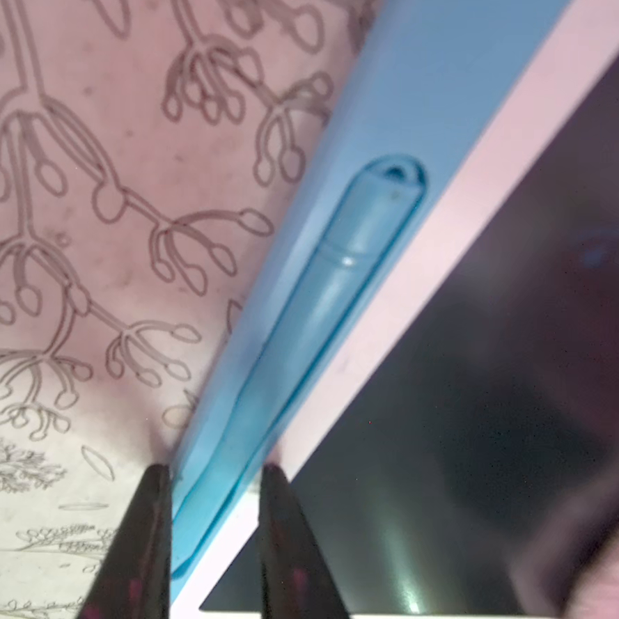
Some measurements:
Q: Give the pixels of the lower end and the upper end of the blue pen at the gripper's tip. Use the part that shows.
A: (170, 566) and (405, 155)
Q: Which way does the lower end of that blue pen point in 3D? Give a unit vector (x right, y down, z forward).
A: x=-0.41, y=0.68, z=0.61
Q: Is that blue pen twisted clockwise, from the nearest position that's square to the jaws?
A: yes
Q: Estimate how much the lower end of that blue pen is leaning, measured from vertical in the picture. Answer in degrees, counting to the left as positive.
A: 30
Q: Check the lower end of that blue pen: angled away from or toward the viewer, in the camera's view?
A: away from the viewer
